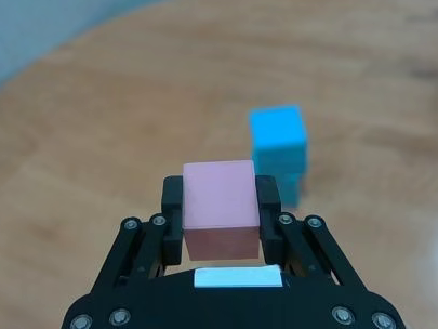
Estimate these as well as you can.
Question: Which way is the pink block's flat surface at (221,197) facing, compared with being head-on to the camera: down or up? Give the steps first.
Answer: Normal (right, down, forward): x=-0.08, y=-0.59, z=-0.80
Result: Up

